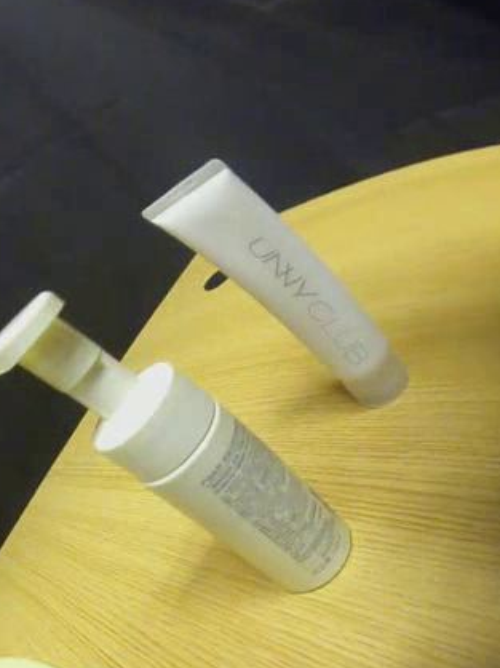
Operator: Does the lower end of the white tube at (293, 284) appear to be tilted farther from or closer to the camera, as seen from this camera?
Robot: Farther.
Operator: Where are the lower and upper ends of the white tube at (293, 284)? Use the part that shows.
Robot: (392, 399) and (177, 183)
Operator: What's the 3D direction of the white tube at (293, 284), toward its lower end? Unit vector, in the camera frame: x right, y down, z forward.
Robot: [0.62, 0.65, 0.43]
